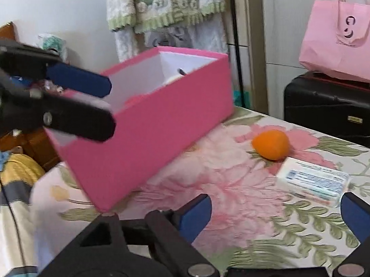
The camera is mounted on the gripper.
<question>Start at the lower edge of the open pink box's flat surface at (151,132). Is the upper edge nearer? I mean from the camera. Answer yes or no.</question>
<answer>yes</answer>
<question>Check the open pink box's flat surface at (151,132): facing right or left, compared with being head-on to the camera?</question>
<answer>right</answer>
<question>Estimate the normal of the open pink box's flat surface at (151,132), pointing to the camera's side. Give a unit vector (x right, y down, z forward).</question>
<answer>[0.65, 0.30, -0.69]</answer>
